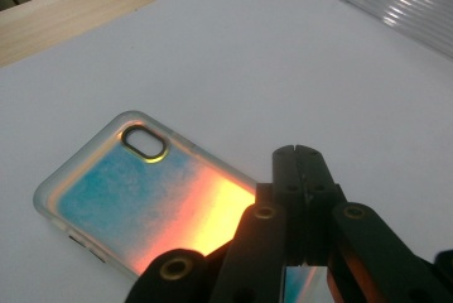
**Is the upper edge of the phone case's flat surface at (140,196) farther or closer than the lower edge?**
Farther.

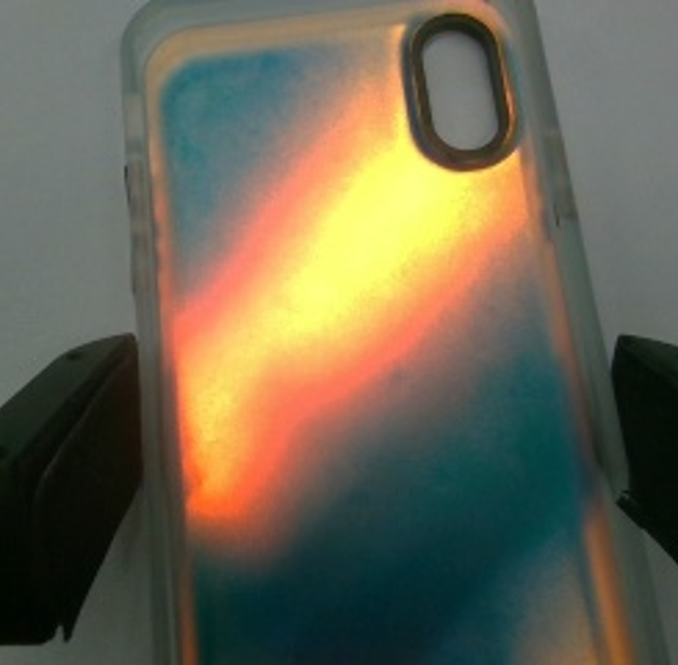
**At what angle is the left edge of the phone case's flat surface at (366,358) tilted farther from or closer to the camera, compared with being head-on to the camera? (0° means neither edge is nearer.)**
Closer to the camera by 2°.

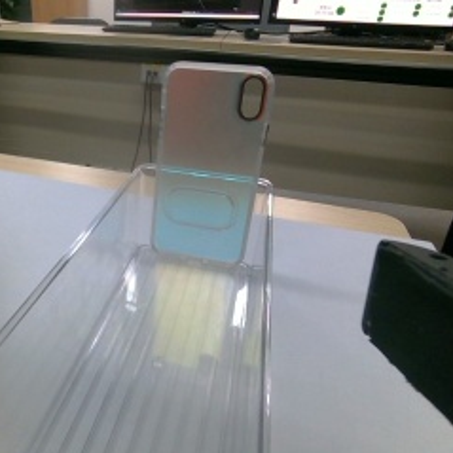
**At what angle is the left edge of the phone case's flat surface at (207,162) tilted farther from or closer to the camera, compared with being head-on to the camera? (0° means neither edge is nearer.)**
Farther from the camera by 6°.

